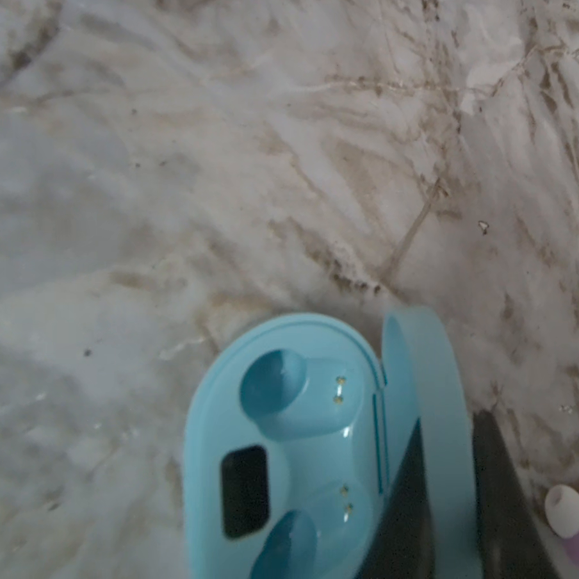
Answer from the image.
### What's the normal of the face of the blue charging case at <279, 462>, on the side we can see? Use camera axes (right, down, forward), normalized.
[0.14, 0.08, -0.99]

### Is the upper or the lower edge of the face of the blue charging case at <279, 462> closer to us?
Upper

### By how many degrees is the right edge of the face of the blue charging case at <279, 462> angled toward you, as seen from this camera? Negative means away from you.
-10

